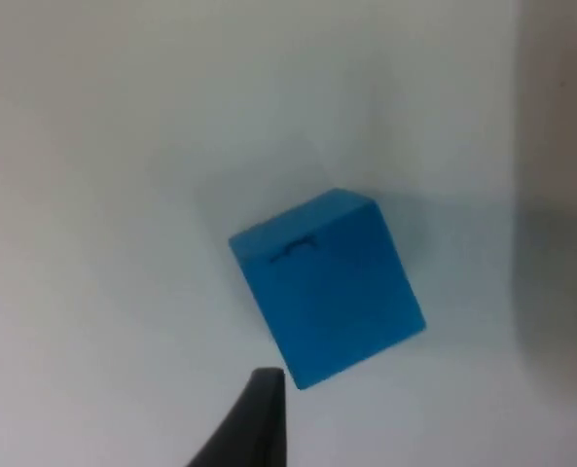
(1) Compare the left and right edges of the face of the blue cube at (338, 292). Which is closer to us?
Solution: Left.
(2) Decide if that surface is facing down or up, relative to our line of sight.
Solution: Down.
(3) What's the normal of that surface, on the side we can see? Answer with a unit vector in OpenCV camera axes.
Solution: [0.17, 0.11, -0.98]
